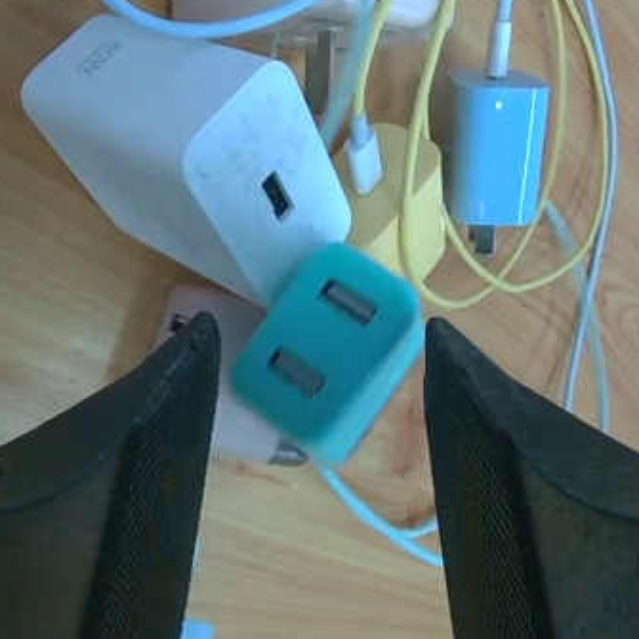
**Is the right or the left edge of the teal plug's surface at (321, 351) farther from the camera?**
The left edge.

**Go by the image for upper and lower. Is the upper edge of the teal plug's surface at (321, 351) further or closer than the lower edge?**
Further.

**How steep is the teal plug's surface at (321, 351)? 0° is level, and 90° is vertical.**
54°.

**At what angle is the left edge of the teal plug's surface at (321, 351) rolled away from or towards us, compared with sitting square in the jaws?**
Away from us by 12°.

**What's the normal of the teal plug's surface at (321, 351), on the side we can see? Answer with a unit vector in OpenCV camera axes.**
[-0.22, -0.28, -0.94]

